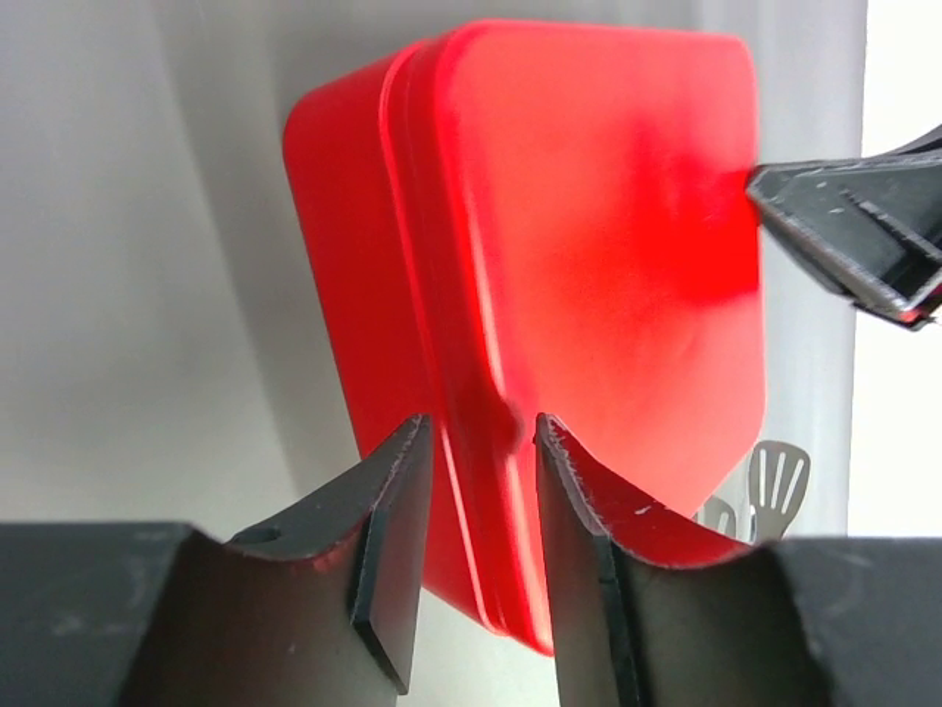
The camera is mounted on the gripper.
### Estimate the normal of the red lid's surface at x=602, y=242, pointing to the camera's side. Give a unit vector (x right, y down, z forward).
(0.68, 0.06, -0.73)

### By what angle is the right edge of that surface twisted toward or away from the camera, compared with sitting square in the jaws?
away by 45 deg

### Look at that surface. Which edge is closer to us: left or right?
left

